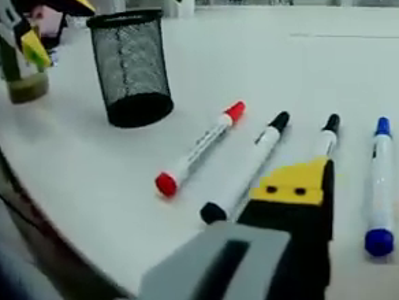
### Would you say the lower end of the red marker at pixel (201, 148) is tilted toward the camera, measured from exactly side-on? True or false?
True.

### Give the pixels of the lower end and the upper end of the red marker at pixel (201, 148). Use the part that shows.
(161, 193) and (243, 103)

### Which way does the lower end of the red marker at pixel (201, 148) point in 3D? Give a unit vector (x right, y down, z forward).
(-0.52, 0.54, -0.66)

